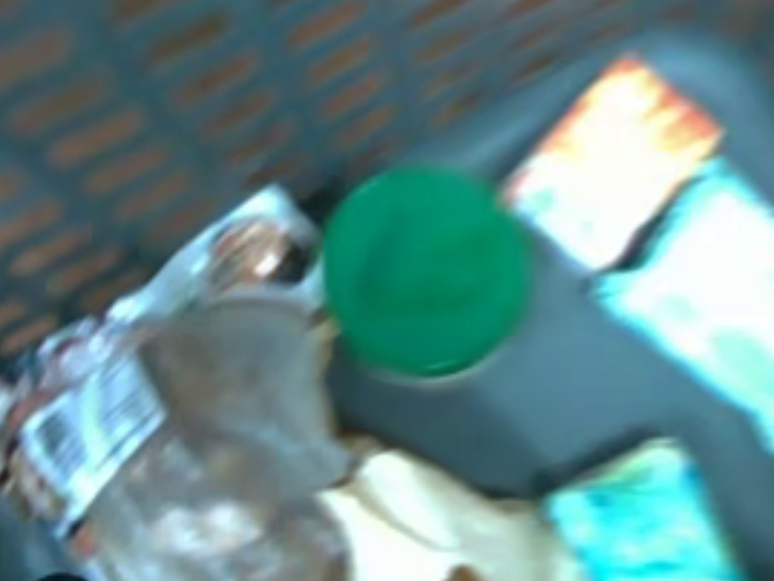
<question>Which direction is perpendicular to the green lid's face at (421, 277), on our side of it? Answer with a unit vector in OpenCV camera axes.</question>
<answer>[-0.04, -0.14, -0.99]</answer>
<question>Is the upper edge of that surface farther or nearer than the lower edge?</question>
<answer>Farther</answer>
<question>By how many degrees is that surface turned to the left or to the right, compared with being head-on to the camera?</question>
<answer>0°</answer>
